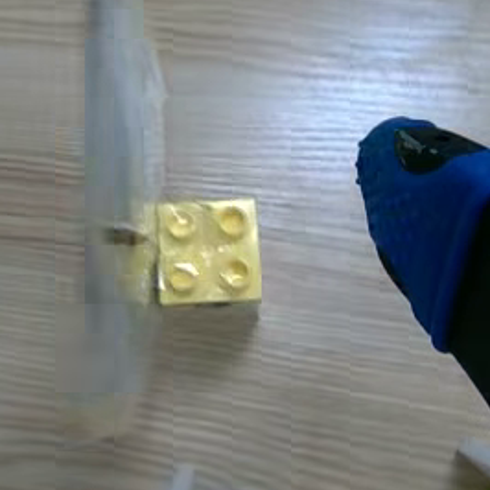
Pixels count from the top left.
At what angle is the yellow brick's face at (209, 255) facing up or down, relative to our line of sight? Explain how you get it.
Normal (right, down, forward): [0.07, -0.10, -0.99]
Result: Up by 5°.
